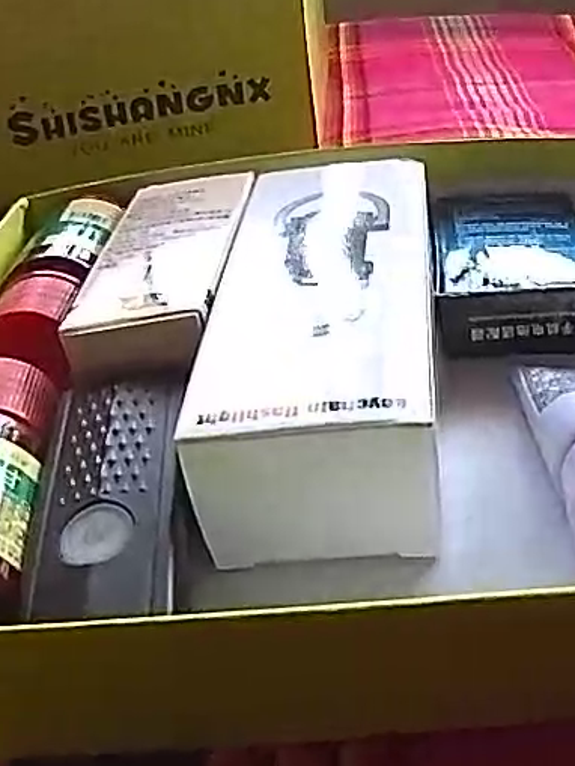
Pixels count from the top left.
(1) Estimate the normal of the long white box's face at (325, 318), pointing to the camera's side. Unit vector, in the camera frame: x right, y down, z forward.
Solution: [-0.14, -0.81, -0.58]
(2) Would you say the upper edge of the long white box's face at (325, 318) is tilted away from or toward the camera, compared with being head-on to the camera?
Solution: Away
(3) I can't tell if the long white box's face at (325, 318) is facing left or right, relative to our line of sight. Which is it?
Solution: Left
